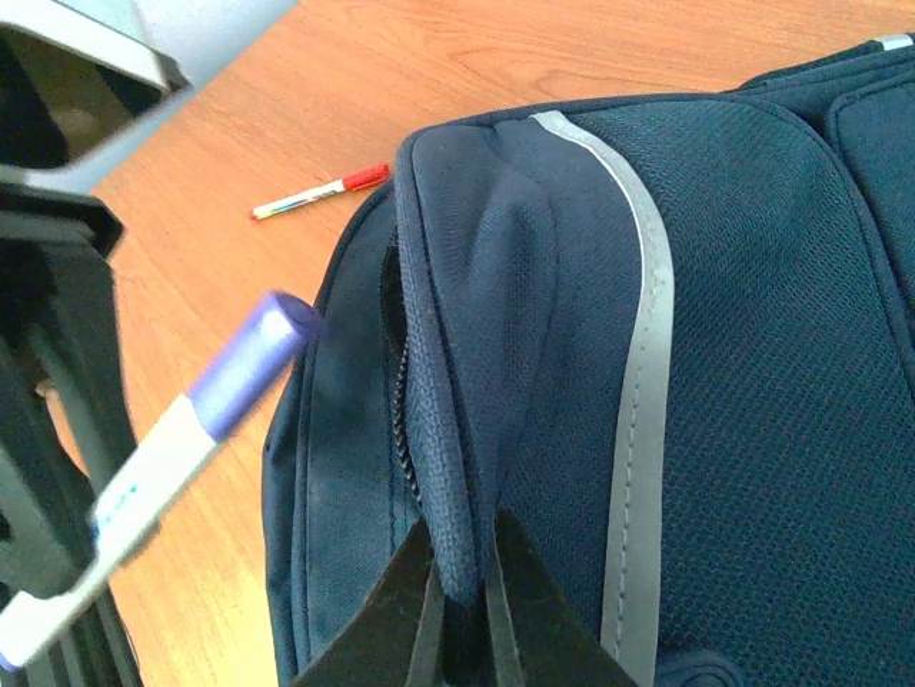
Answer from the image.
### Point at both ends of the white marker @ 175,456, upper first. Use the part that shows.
297,297 and 8,671

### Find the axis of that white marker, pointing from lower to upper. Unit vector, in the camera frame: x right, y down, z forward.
x=0.65, y=-0.71, z=-0.27

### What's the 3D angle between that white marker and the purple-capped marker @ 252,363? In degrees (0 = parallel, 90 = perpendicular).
3 degrees

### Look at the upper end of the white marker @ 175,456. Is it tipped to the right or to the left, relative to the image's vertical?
Right

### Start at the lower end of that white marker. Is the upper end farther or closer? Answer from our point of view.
Closer

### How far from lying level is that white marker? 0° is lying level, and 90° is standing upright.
17 degrees

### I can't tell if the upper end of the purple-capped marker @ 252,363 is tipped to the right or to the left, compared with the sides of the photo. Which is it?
Right

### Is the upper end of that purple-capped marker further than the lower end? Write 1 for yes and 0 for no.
0

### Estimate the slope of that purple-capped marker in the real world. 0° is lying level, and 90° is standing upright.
19 degrees

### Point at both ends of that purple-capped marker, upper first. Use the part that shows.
301,300 and 200,430

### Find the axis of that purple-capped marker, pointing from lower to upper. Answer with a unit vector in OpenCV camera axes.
x=0.65, y=-0.70, z=-0.31

